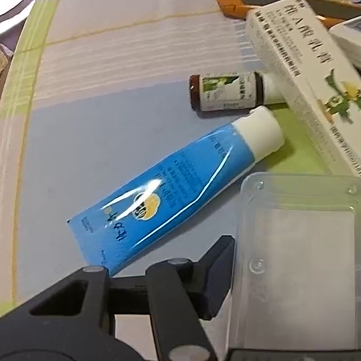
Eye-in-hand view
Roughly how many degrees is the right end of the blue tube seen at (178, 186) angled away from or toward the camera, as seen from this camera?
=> Toward the camera by 10 degrees.
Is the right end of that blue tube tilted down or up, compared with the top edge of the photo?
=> Up.
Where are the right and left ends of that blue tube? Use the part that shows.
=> (276, 119) and (82, 256)
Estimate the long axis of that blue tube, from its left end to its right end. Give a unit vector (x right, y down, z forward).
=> (0.81, -0.56, -0.14)
